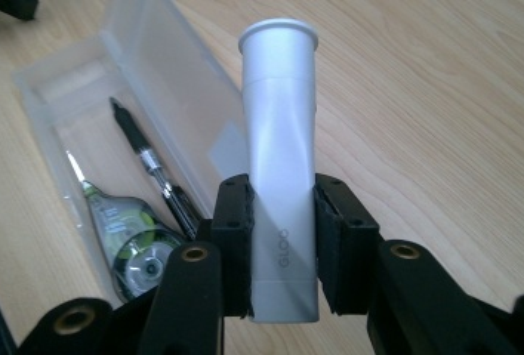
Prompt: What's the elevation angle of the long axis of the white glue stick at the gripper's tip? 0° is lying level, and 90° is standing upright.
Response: 12 degrees

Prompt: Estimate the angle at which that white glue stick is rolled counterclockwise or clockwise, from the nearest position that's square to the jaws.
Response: 2 degrees CCW

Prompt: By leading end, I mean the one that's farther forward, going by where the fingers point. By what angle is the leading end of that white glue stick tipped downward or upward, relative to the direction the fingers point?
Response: 63 degrees up

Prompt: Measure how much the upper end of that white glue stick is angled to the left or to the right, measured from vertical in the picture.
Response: 2 degrees left

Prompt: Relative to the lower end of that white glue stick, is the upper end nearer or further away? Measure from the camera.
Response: further away

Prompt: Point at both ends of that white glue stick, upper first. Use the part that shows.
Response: column 276, row 18 and column 288, row 322

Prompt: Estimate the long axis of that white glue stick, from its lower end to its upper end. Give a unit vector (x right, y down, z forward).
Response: x=-0.03, y=-0.99, z=0.16

